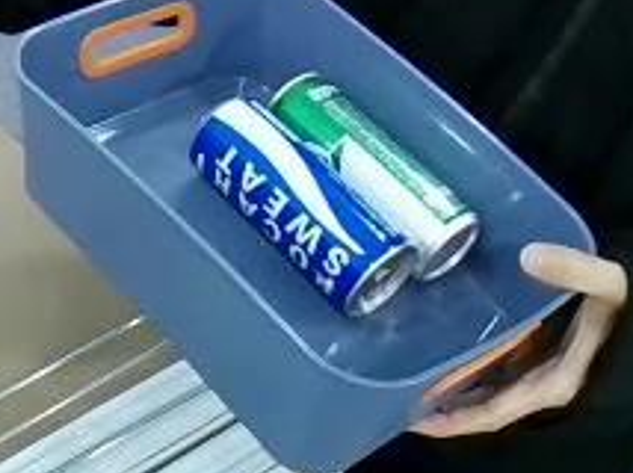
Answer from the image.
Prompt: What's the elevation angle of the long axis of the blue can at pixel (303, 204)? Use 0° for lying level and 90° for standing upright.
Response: 5 degrees

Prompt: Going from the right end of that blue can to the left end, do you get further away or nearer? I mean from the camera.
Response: further away

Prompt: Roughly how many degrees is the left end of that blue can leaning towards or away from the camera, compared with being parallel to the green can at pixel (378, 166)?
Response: towards by 4 degrees

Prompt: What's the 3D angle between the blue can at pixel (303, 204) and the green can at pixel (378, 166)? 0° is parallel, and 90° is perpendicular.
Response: 4 degrees

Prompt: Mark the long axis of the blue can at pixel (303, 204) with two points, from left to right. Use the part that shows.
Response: (211, 116) and (394, 295)

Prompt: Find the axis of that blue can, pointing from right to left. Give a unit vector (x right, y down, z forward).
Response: [-0.66, -0.67, 0.34]

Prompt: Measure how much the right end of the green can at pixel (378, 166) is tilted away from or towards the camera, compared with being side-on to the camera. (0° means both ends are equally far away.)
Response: towards by 24 degrees

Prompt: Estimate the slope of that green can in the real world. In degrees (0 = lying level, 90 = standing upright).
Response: 2 degrees

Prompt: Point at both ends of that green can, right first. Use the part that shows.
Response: (466, 253) and (286, 83)

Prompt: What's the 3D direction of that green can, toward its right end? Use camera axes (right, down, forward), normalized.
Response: [0.64, 0.66, -0.40]

